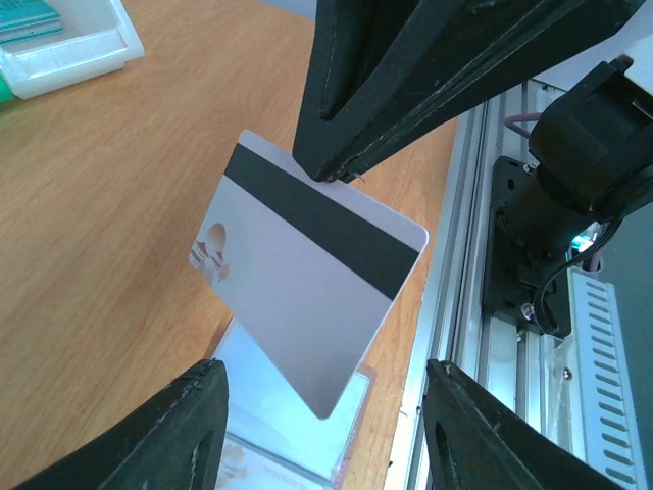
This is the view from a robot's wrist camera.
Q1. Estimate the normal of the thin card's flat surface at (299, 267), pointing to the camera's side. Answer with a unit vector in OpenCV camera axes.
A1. [-0.63, -0.13, -0.77]

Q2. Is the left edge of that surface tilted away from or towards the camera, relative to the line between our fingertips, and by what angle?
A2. Away by 39°.

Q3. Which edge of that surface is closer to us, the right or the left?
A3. Right.

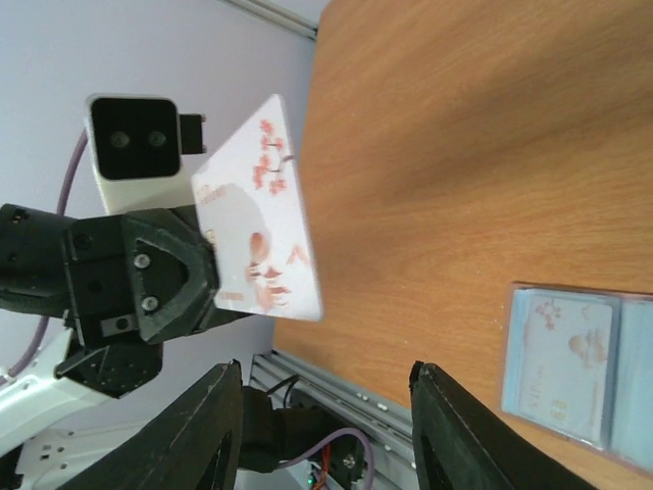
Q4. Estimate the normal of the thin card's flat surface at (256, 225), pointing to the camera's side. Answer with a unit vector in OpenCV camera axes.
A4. [-0.82, 0.17, -0.55]

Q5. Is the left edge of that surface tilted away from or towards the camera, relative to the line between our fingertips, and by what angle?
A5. Away by 55°.

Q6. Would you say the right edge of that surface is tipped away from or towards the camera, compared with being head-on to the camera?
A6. Towards.

